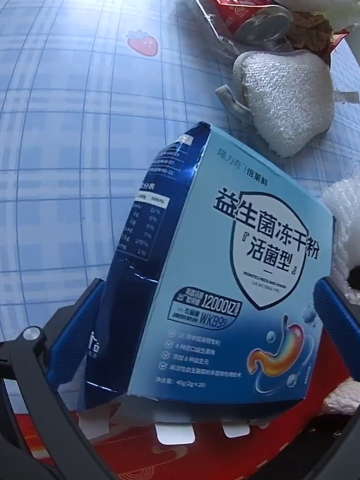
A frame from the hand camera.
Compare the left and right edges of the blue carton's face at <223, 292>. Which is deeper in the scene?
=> Right
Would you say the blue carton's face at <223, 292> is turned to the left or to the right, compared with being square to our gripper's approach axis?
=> Right
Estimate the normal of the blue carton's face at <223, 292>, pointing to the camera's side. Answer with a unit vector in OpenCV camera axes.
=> x=0.40, y=-0.14, z=-0.90
